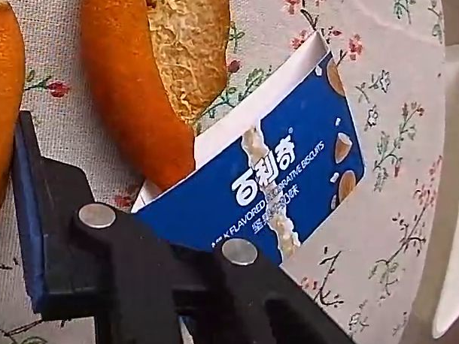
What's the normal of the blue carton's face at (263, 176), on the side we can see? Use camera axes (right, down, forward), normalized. [0.61, 0.20, -0.76]
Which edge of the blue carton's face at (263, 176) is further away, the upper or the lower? the lower edge
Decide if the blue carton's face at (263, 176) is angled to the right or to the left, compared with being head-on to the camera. to the right
